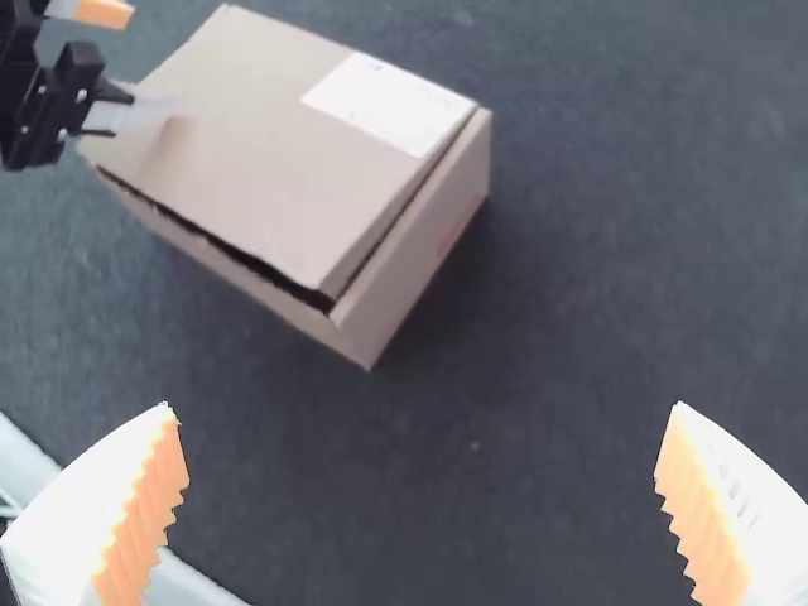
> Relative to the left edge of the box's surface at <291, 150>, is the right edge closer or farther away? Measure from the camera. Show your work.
Normal (right, down, forward): x=-0.11, y=-0.33, z=-0.94
Result: closer
